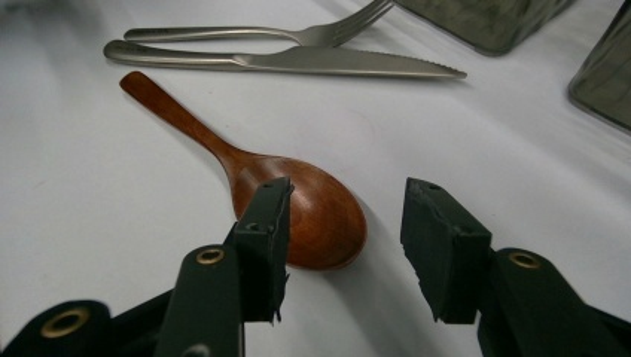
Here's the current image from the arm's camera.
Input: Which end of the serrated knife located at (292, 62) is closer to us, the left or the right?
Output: Right.
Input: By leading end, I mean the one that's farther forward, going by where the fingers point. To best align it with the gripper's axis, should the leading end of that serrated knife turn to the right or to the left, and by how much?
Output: Turn it 73 deg right.
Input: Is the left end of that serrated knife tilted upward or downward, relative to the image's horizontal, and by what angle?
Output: 2 deg up.
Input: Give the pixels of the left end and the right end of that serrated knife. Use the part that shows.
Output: (105, 58) and (466, 67)
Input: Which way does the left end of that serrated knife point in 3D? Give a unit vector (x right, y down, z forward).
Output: (-0.96, -0.12, 0.27)
